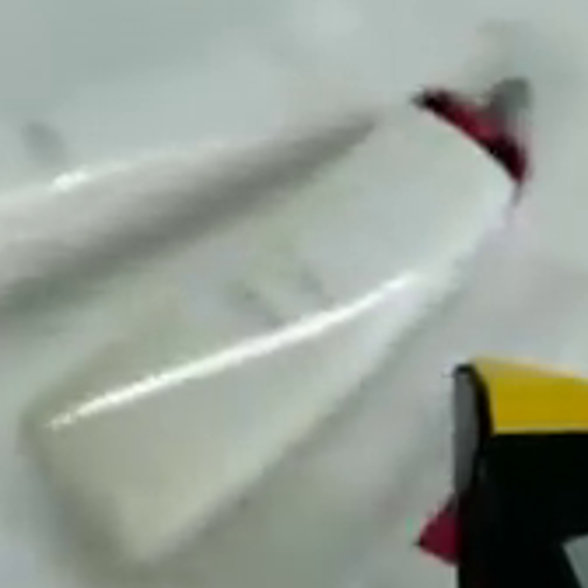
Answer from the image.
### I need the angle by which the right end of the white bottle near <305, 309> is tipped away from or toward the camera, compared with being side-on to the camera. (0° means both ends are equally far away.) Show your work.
Ends: right <519, 85>; left <65, 504>
Axis, left to right (right, down, forward): x=0.68, y=-0.63, z=0.37
Result: Away from the camera by 26 deg.

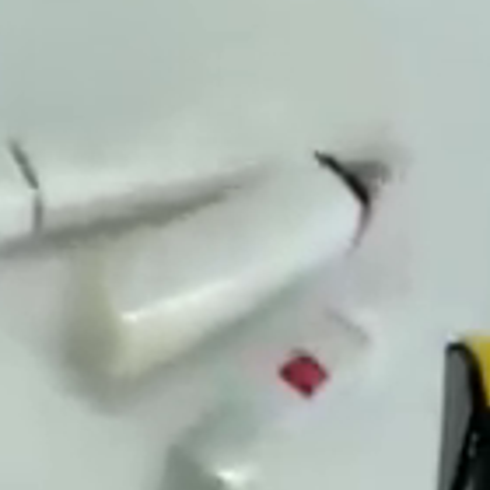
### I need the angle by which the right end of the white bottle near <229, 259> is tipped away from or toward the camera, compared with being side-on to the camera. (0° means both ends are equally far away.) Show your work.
Ends: right <377, 161>; left <75, 346>
Axis, left to right (right, down, forward): x=0.72, y=-0.44, z=0.53
Result: Away from the camera by 32 deg.

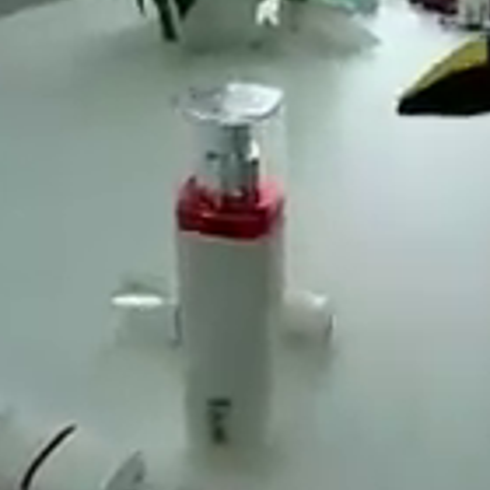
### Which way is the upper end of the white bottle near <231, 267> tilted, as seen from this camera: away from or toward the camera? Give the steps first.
Ends: upper <229, 85>; lower <226, 450>
Axis, lower to upper (right, down, forward): x=0.01, y=-0.91, z=-0.40
Result: Toward the camera.

